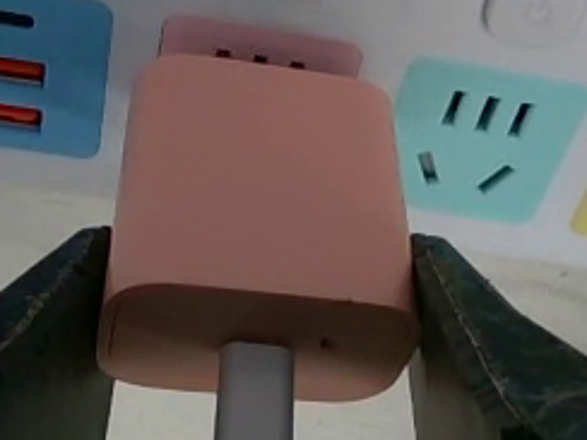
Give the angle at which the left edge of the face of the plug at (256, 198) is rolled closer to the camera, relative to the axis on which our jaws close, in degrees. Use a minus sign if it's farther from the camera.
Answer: 10
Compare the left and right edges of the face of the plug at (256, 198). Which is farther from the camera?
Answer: the right edge
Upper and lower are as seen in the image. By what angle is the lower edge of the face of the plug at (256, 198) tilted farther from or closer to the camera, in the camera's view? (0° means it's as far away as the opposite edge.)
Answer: closer to the camera by 38°
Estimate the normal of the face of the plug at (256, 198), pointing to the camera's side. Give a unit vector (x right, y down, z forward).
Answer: (0.16, -0.60, -0.79)
